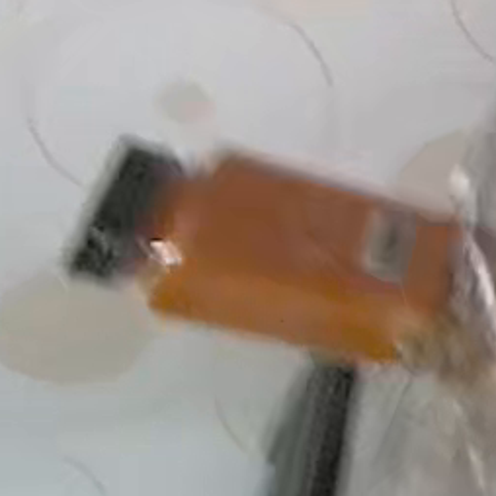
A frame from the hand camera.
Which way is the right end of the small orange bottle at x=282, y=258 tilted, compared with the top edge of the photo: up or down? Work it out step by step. Ends: right x=452, y=311; left x=93, y=199
Result: Down
